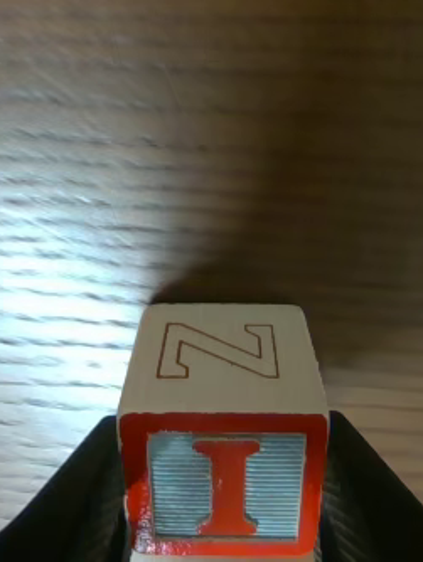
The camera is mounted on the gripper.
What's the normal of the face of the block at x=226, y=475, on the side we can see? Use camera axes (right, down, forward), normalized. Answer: [-0.03, 0.33, -0.94]
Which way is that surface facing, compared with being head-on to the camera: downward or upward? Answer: Down.
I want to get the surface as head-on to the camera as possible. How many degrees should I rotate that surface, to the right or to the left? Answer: 0°.
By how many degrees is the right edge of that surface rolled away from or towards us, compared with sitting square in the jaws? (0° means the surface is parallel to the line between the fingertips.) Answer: 1° towards.
